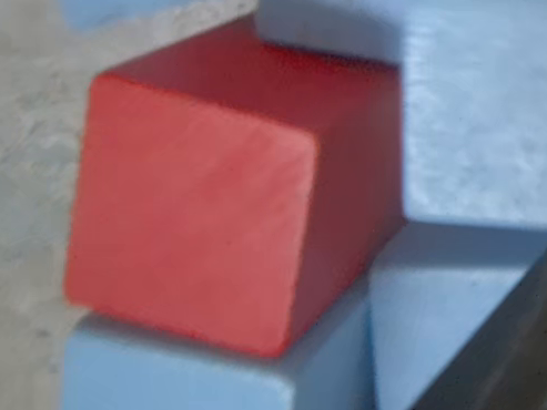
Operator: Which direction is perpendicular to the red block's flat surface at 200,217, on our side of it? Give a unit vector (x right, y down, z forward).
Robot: (-0.55, 0.39, -0.74)
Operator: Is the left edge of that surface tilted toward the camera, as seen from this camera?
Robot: No
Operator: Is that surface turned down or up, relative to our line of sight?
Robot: Down
